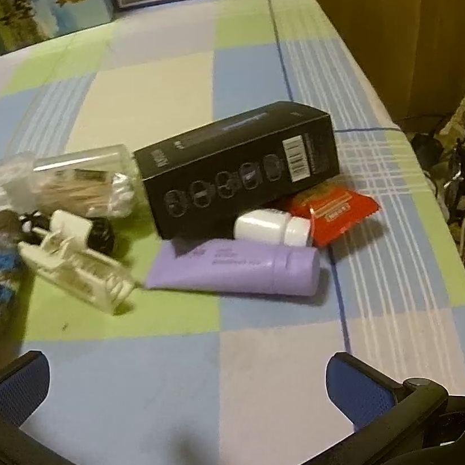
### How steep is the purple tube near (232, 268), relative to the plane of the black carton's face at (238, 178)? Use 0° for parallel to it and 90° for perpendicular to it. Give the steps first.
Ends: right (319, 271); left (144, 265)
Axis, left to right (right, down, forward): x=0.92, y=0.00, z=-0.39
Other normal: x=0.28, y=0.39, z=-0.87
Result: 37 deg

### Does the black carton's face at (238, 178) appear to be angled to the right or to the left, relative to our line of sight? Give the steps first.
Normal (right, down, forward): x=0.28, y=0.39, z=-0.87
Result: Right

